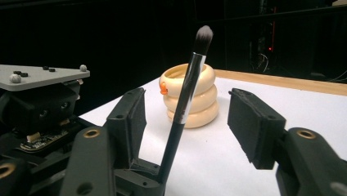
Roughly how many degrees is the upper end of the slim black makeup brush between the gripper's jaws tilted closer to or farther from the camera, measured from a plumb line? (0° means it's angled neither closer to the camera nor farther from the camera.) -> 6 degrees farther
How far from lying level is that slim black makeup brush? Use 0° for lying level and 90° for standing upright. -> 63 degrees
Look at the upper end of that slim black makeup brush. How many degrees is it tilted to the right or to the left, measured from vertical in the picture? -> 17 degrees right
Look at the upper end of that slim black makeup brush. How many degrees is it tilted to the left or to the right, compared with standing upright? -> 27 degrees right
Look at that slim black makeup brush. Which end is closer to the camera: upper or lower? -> upper
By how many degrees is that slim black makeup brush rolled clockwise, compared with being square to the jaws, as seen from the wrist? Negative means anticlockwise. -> 14
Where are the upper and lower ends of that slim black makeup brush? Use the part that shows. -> column 207, row 26 and column 160, row 182
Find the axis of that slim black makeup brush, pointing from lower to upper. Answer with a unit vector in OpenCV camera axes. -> [0.25, -0.91, -0.32]
